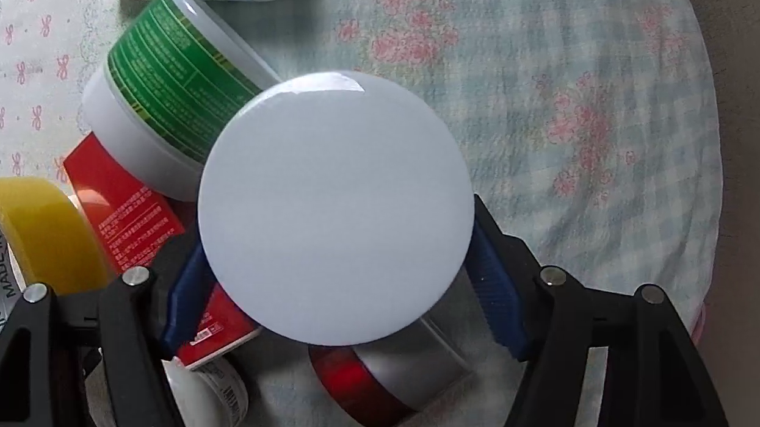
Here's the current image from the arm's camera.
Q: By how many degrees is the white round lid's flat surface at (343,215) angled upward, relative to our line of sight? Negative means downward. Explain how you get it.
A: Normal (right, down, forward): (0.06, 0.11, -0.99)
Result: -7
